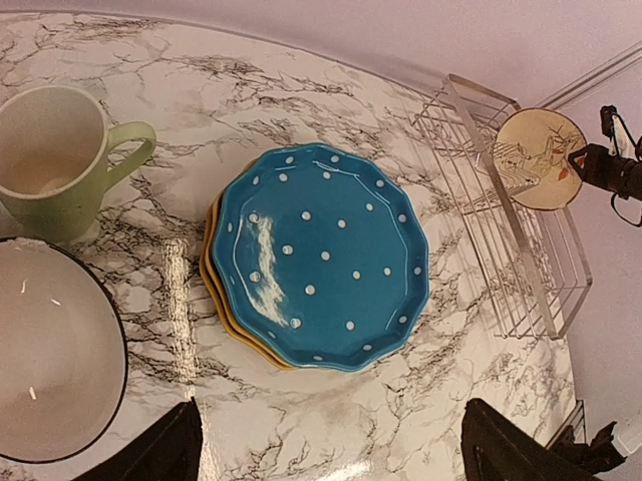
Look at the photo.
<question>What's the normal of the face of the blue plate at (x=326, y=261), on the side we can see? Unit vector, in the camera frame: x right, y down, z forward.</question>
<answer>(0.40, -0.29, -0.87)</answer>
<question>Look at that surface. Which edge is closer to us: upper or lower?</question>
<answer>lower</answer>
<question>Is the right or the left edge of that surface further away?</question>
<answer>right</answer>
